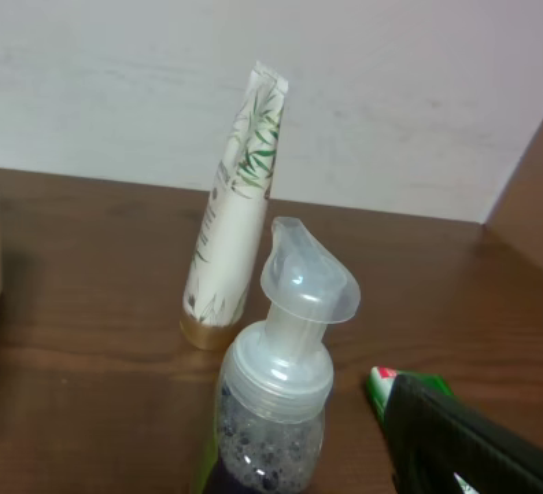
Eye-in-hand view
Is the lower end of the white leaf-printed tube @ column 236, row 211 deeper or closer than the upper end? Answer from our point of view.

Deeper.

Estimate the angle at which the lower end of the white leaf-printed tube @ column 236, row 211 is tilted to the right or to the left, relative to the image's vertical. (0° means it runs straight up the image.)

15° left.

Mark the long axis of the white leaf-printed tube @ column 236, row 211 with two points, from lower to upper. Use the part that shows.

column 200, row 347 and column 273, row 66

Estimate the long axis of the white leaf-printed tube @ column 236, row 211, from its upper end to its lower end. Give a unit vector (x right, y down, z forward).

x=-0.27, y=0.85, z=0.45

